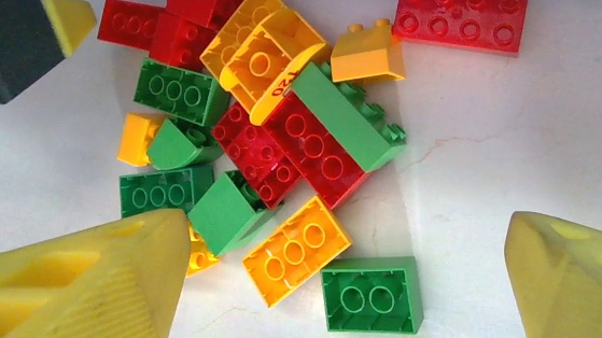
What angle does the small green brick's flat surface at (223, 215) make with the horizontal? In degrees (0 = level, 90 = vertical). 1°
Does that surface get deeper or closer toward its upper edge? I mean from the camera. closer
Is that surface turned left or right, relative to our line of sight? left
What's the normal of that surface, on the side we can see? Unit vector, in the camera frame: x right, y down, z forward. (-0.48, 0.09, -0.87)
